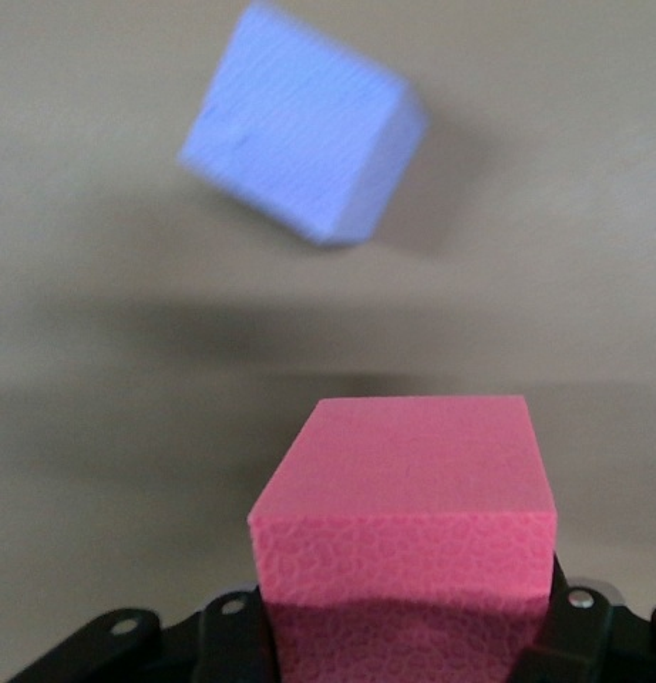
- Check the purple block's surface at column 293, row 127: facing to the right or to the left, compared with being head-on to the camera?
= To the left
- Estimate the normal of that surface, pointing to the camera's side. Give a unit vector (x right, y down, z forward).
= x=-0.26, y=0.13, z=-0.96
